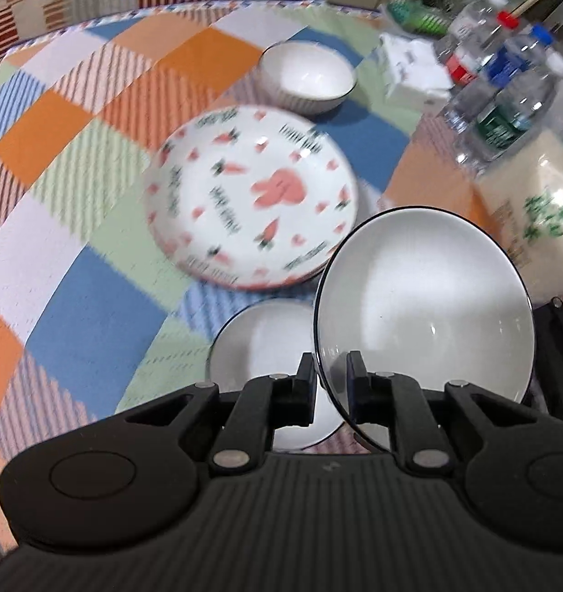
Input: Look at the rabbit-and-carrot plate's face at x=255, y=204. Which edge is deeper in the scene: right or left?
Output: Right.
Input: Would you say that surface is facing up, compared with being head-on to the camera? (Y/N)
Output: Y
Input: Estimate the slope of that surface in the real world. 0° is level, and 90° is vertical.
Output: 2 deg.
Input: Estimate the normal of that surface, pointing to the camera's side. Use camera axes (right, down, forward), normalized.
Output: [0.19, -0.26, -0.95]
